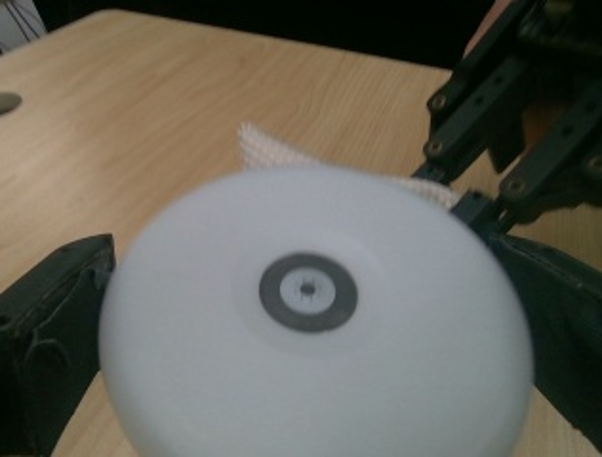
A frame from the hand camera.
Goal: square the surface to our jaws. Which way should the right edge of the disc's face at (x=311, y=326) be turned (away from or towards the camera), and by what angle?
Turn it 3° away from the camera.
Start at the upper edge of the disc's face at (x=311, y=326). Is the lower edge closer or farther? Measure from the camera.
Closer.
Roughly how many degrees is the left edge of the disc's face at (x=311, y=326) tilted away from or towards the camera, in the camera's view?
4° towards the camera.
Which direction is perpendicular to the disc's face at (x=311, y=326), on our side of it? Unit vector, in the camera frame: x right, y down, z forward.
(0.03, -0.65, -0.76)
